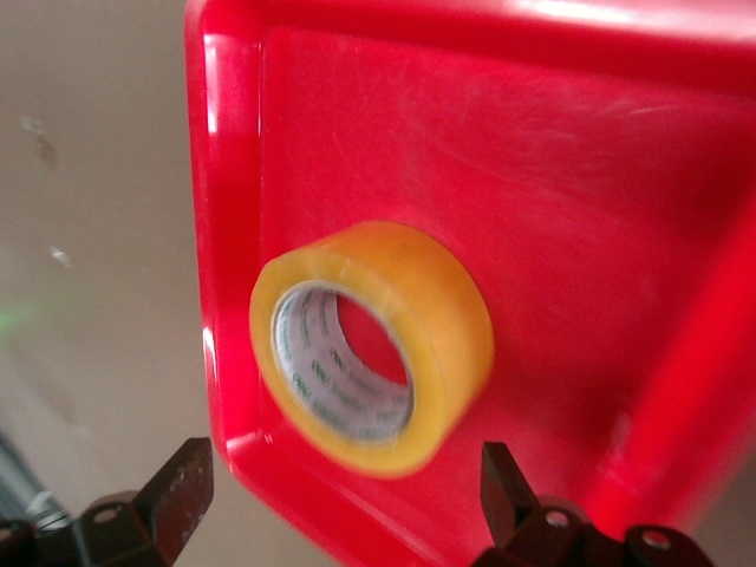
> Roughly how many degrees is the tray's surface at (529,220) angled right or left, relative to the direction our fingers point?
left by 36°
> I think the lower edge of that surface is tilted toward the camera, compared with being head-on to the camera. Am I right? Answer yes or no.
no
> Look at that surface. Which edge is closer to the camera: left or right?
right
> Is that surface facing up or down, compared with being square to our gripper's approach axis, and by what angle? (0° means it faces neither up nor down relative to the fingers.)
down by 17°
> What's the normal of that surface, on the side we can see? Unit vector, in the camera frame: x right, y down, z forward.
x=-0.57, y=0.33, z=-0.75
